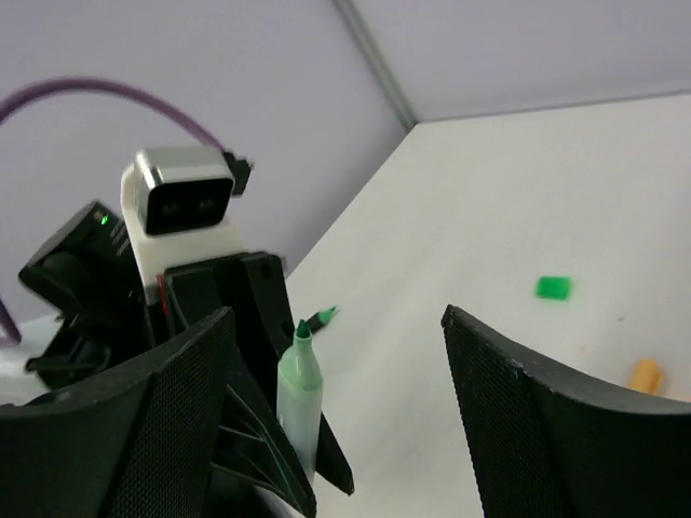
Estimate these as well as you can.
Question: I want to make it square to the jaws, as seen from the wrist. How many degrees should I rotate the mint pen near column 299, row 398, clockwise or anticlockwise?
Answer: 0 degrees.

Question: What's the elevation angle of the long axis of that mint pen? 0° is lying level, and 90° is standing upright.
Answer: 53 degrees.

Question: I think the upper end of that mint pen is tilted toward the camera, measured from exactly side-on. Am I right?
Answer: Yes.

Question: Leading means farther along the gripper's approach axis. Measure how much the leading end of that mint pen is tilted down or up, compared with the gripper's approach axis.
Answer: Up by 62 degrees.

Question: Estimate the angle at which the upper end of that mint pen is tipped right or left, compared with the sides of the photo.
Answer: Left by 3 degrees.

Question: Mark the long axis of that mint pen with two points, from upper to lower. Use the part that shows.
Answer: column 295, row 321 and column 304, row 483

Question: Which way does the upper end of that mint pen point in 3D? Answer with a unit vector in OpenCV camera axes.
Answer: [0.00, -0.93, -0.37]

